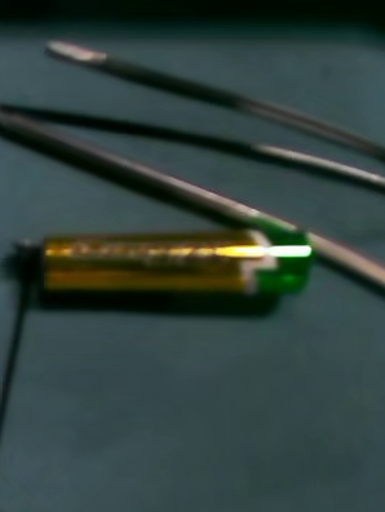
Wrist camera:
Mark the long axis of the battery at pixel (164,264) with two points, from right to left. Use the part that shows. (312,260) and (38,267)
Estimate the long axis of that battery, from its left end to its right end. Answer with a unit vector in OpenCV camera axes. [0.99, 0.00, 0.16]
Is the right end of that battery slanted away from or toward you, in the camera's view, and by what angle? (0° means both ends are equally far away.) 8° away.
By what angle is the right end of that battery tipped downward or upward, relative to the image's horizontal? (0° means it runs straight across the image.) 2° up.
